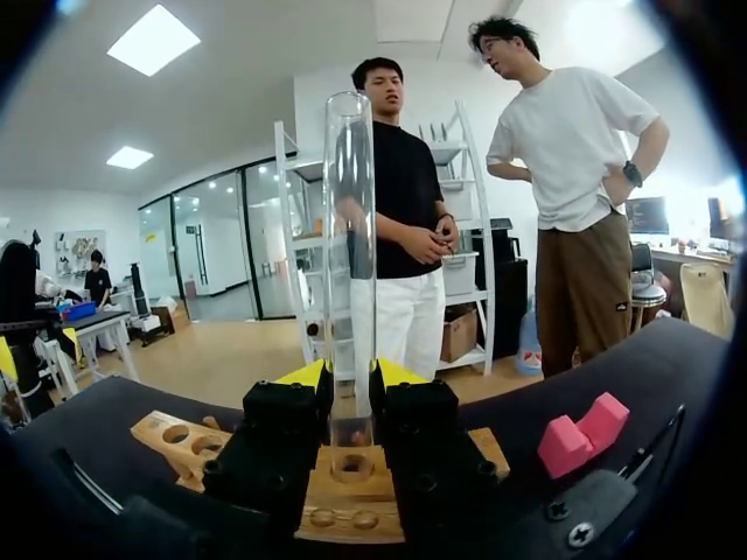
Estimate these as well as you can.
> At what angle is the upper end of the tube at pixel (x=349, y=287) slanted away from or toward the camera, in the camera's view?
0°
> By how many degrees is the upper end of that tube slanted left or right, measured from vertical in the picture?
left by 1°
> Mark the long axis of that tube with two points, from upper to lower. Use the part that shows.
(x=348, y=92) and (x=355, y=479)
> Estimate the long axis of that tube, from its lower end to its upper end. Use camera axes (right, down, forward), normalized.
x=-0.02, y=-1.00, z=0.02
